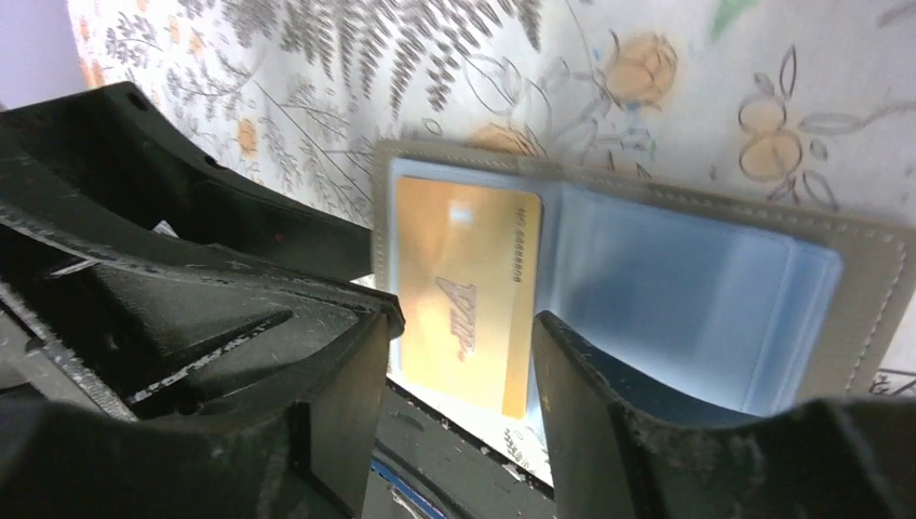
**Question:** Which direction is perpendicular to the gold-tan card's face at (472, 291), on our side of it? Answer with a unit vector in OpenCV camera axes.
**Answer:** (-0.51, 0.28, -0.81)

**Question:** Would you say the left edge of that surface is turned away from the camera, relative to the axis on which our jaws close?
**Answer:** Yep

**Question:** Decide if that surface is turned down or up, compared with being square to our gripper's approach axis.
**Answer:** Up

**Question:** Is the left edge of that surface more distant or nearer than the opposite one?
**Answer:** More distant

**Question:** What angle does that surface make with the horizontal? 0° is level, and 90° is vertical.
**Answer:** 9°

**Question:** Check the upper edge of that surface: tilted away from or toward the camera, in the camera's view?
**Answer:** Toward

